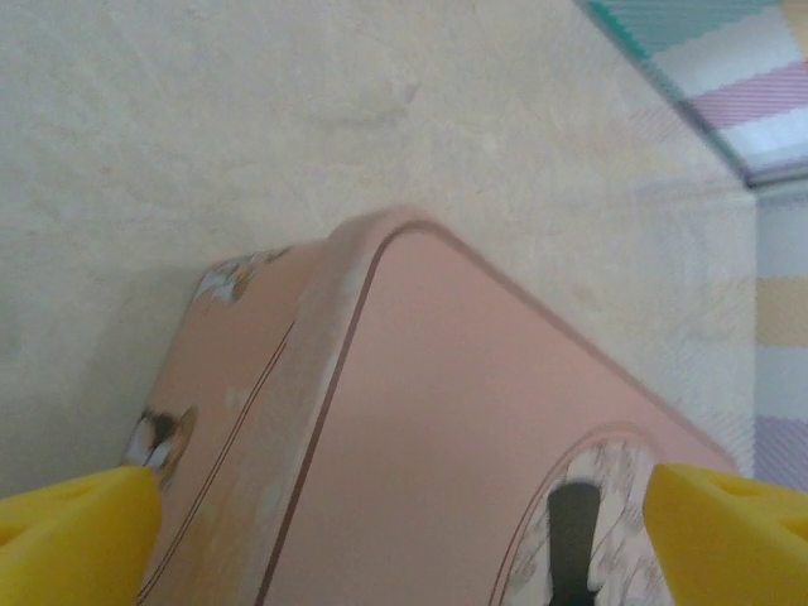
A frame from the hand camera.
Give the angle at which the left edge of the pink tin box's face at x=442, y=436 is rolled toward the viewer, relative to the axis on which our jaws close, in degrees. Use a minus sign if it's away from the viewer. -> 41
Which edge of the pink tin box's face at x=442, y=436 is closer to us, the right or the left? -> The left edge.
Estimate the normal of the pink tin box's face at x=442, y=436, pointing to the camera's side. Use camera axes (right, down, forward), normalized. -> x=0.67, y=-0.03, z=-0.75
